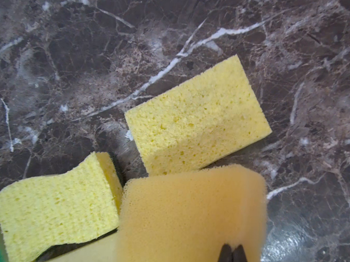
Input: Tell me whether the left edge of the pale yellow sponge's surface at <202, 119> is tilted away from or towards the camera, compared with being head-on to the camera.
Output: away from the camera
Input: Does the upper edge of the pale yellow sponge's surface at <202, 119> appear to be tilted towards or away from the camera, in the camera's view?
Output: away from the camera
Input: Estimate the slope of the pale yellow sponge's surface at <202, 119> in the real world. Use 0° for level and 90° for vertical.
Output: 1 deg
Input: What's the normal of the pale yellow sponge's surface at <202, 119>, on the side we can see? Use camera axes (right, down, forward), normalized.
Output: (-0.33, -0.14, -0.93)
